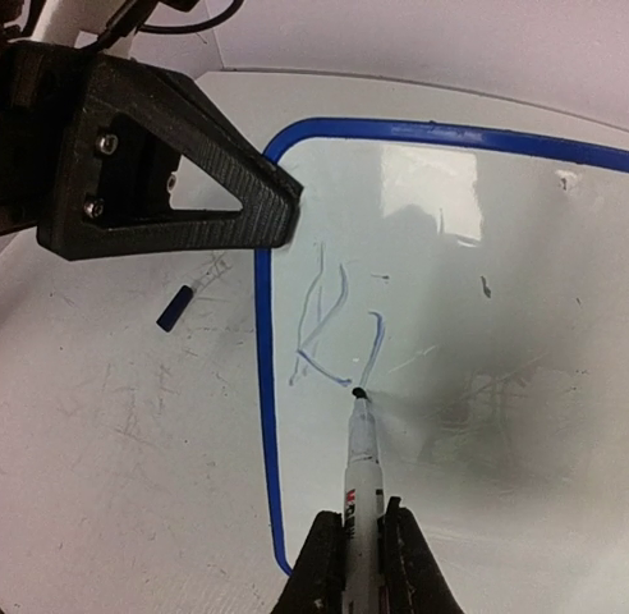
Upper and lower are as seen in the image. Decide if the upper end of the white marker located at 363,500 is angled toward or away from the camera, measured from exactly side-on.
Away from the camera.
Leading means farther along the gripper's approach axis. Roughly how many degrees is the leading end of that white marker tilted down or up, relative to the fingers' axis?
8 degrees down.
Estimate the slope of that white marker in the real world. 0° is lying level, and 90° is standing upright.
34 degrees.
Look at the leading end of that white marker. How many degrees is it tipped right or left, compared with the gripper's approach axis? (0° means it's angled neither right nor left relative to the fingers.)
0 degrees.
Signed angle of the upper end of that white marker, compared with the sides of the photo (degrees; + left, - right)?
1
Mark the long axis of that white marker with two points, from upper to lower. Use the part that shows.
362,388 and 364,613
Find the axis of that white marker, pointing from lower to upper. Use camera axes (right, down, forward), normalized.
[0.10, -0.32, 0.94]
